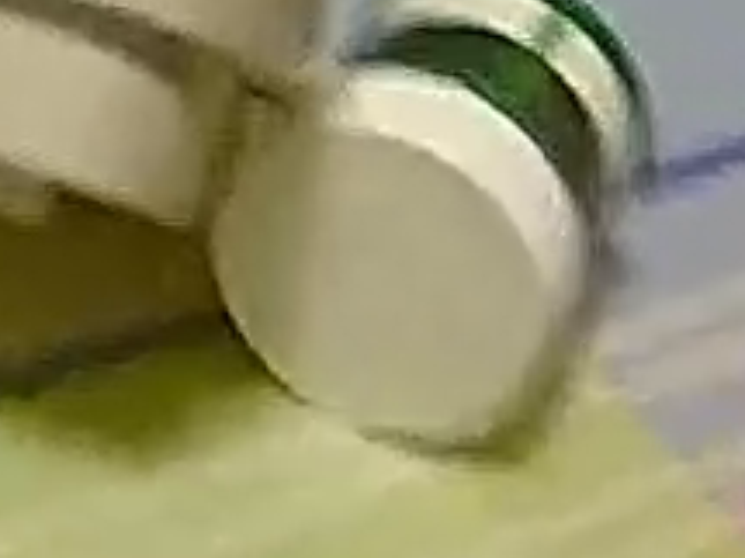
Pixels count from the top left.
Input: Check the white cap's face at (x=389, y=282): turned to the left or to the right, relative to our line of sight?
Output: left
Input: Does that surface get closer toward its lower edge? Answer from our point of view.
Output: no
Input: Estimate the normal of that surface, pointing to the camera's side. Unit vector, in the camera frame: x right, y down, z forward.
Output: [-0.21, 0.54, -0.82]
